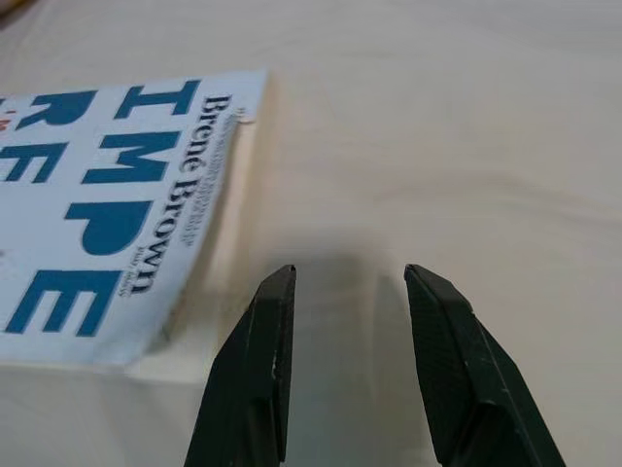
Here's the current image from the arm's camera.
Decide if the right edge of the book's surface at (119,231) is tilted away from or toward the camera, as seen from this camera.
Toward
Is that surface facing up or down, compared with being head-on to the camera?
Up
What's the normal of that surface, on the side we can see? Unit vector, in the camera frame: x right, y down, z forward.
x=-0.14, y=-0.54, z=-0.83
